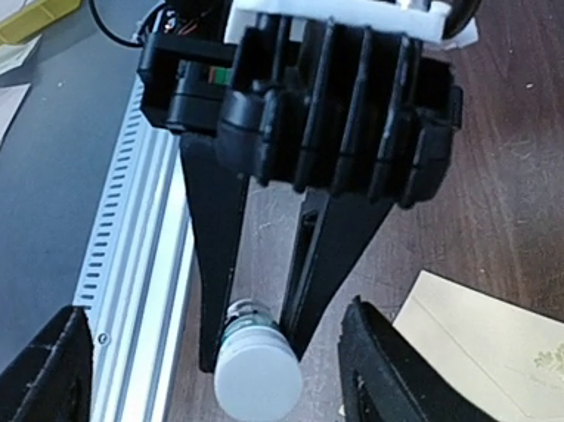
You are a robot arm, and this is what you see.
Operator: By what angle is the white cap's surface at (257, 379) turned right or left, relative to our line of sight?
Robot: right by 2°
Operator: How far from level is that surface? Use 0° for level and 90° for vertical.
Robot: 40°
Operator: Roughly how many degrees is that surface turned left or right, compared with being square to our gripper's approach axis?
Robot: left by 3°
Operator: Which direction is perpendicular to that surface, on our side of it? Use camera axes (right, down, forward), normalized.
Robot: (0.09, 0.03, -1.00)
